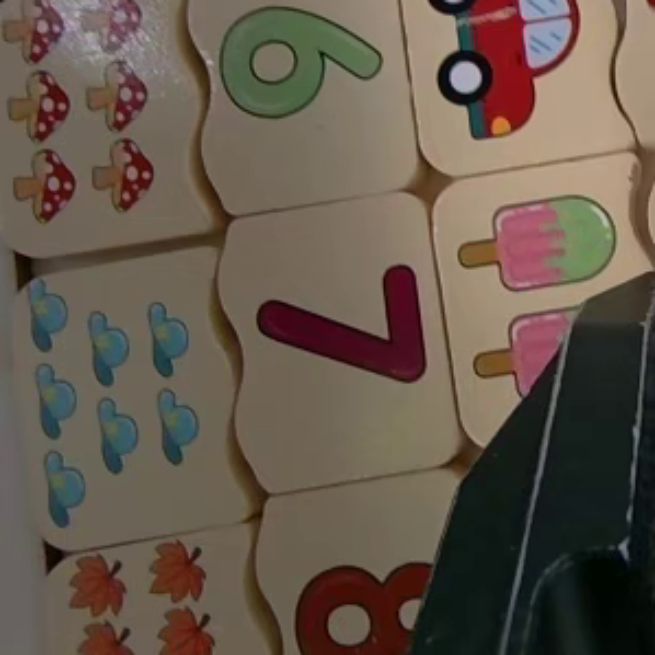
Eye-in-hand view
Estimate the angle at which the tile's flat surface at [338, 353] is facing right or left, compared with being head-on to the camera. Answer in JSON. {"direction": "left", "degrees": 25}
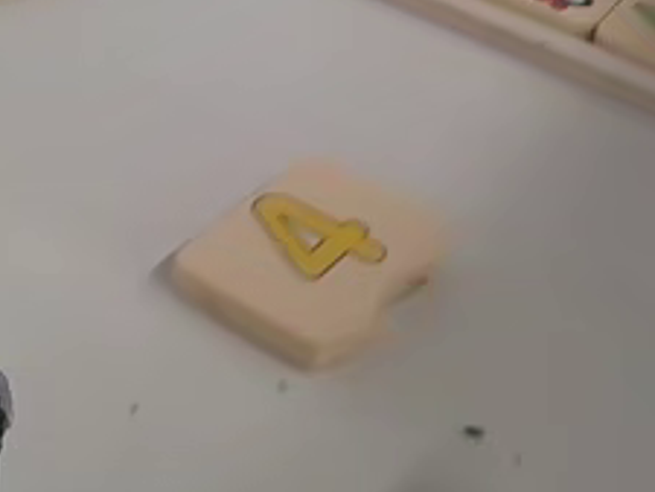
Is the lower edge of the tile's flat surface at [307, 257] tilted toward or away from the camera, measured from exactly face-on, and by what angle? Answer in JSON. {"direction": "toward", "degrees": 49}
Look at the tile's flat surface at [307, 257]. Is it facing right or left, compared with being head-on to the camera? Right
